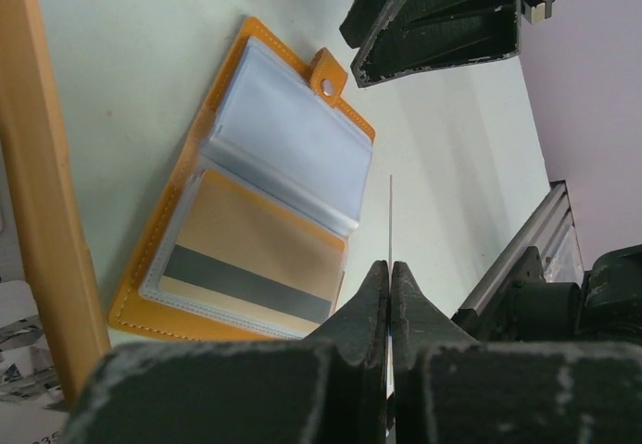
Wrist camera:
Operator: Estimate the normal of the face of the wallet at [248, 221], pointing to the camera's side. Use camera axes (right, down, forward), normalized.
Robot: x=0.64, y=-0.10, z=-0.76
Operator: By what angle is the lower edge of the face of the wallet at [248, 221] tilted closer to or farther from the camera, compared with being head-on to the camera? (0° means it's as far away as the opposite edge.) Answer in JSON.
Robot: {"direction": "closer", "degrees": 7}
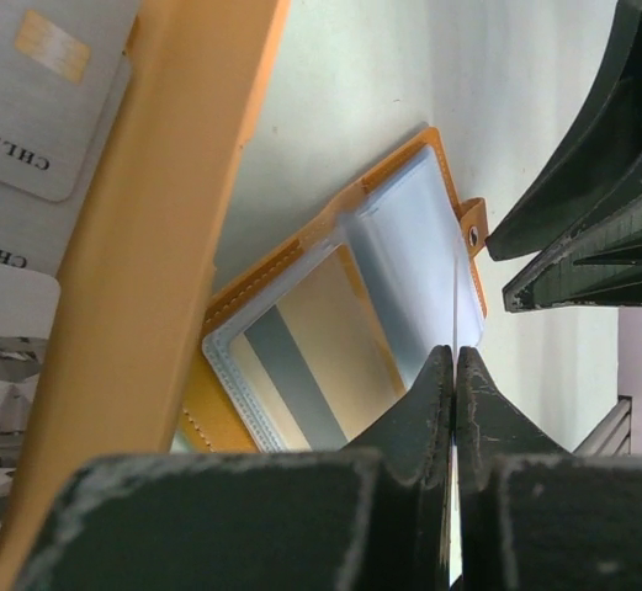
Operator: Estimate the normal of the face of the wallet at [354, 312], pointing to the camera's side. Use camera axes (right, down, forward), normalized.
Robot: x=0.72, y=0.02, z=-0.69
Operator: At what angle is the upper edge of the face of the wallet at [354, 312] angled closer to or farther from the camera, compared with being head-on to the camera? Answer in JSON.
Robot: {"direction": "closer", "degrees": 4}
